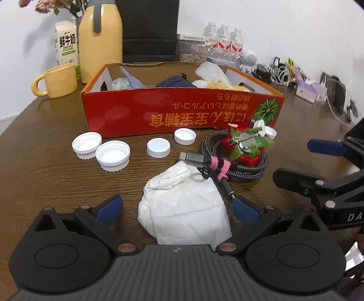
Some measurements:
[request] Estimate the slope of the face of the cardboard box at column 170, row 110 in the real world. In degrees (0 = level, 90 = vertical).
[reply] 88 degrees.
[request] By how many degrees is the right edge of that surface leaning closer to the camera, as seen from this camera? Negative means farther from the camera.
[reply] -13
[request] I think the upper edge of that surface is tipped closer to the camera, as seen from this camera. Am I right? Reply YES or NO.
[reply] YES
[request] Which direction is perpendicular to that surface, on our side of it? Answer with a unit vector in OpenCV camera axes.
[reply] (0.26, 0.65, -0.72)
